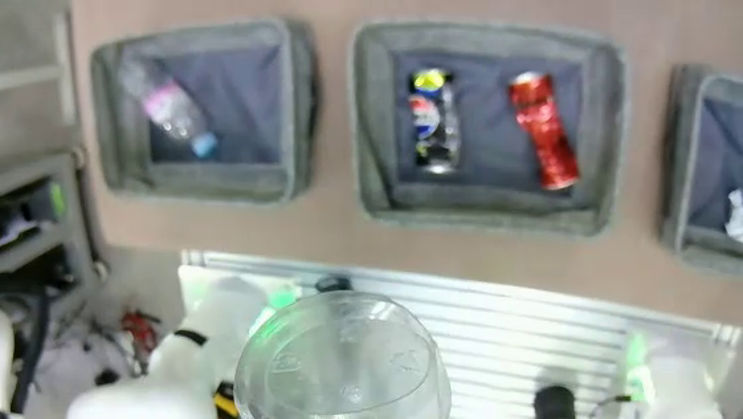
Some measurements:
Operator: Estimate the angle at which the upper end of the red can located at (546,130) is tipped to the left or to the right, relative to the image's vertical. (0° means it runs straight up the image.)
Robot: to the left by 24 deg
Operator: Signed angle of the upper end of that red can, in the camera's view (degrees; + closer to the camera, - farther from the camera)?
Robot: 7
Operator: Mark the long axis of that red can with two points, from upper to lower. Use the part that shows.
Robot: (520,74) and (569,186)
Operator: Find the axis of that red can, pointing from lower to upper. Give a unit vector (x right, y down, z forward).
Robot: x=-0.45, y=-0.88, z=-0.13
